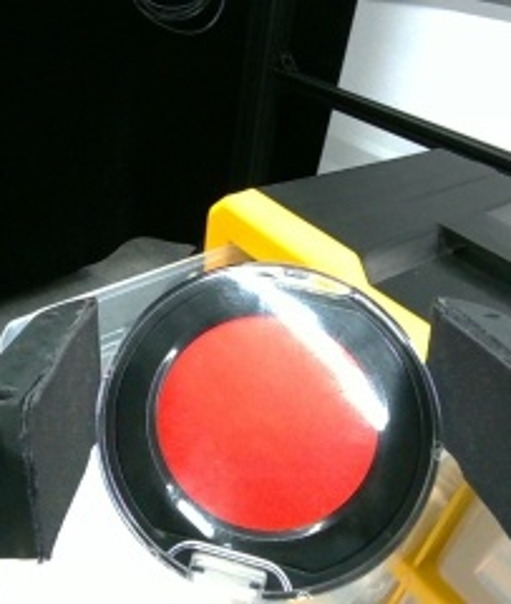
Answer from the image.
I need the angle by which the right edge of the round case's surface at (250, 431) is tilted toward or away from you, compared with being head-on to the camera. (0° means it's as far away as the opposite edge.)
0 degrees
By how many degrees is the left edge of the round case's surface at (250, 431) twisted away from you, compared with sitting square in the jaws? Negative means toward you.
4
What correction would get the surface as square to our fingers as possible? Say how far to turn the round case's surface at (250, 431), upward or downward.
turn it 26 degrees down
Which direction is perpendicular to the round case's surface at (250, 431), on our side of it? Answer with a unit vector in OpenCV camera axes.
[0.00, -0.15, -0.99]
